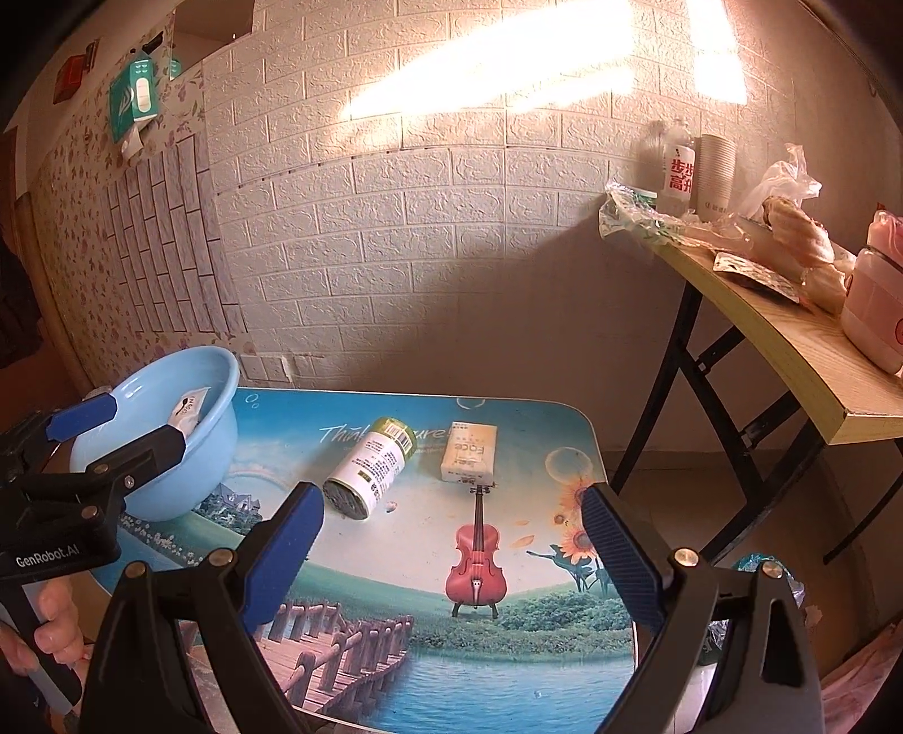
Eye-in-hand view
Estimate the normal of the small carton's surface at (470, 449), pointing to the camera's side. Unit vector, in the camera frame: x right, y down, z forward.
x=-0.02, y=-0.82, z=-0.57
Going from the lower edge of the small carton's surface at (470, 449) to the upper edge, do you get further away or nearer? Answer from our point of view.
further away
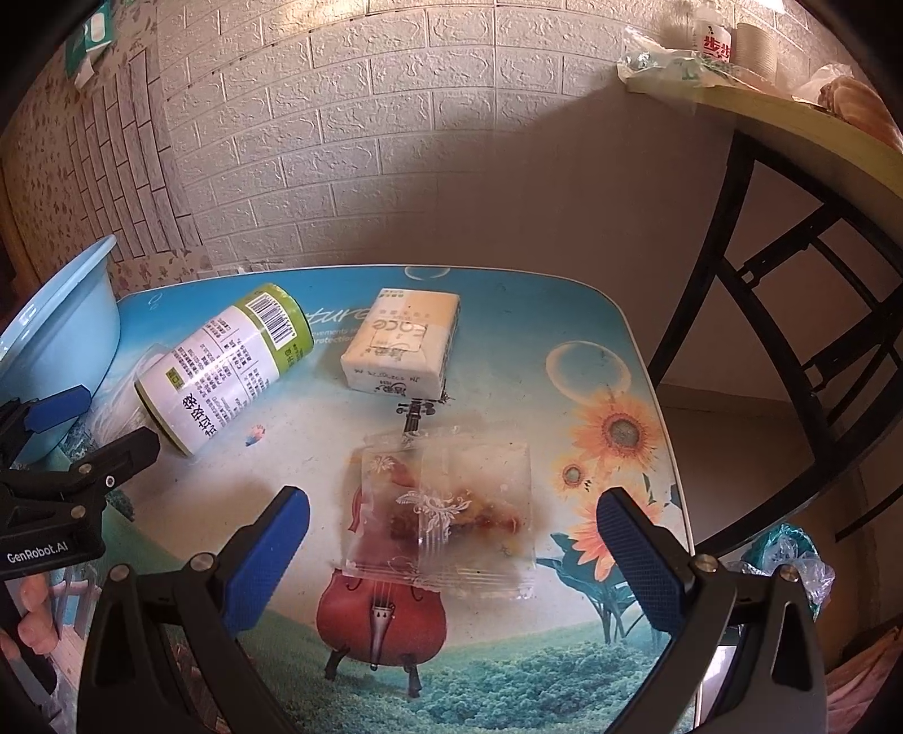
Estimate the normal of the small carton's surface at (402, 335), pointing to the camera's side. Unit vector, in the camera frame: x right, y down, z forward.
x=0.01, y=-0.68, z=-0.73
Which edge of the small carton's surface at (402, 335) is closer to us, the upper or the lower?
the lower edge
